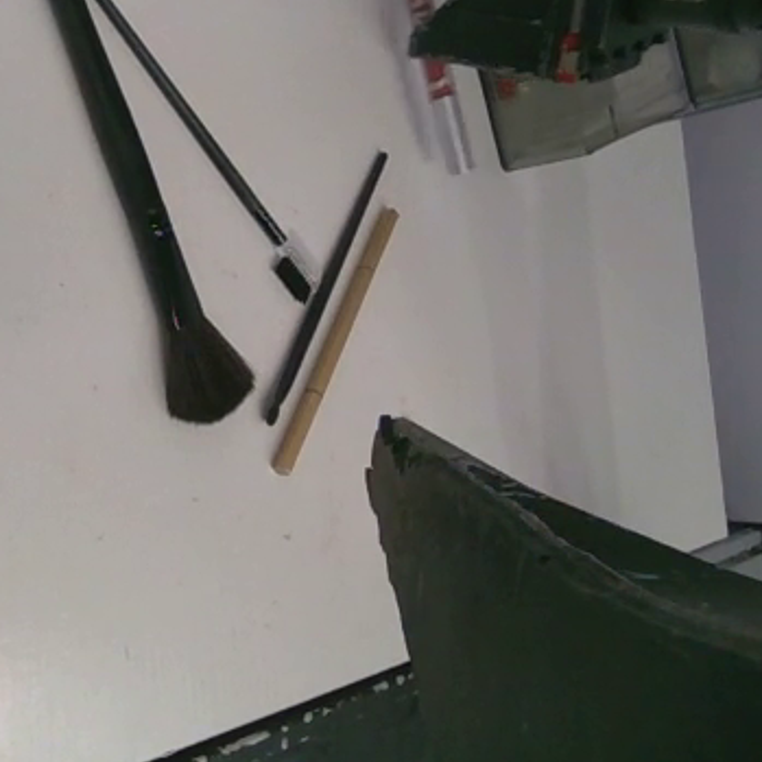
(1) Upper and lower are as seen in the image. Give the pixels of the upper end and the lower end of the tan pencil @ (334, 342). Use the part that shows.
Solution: (391, 209) and (279, 473)
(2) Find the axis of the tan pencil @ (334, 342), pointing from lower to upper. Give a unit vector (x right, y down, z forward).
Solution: (0.30, -0.80, 0.52)
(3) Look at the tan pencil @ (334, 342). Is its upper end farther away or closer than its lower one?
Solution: farther away
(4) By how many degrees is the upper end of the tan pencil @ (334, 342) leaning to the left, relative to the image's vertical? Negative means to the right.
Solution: -23
